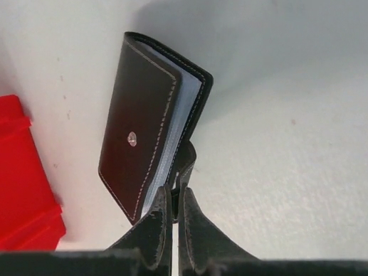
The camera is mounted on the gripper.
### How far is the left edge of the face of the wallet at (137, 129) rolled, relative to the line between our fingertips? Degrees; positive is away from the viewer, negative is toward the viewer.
48

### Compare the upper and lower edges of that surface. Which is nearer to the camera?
Upper

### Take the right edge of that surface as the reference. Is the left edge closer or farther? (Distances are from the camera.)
Farther

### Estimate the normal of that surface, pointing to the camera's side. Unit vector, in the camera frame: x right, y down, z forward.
x=-0.73, y=0.10, z=-0.68

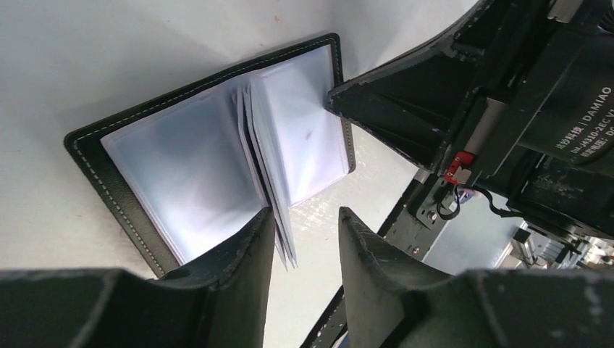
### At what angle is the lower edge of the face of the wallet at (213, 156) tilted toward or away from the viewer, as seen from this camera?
Away by 21 deg

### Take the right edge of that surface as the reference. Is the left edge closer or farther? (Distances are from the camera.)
Closer

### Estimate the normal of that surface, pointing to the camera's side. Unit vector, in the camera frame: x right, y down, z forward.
x=0.58, y=0.38, z=-0.72

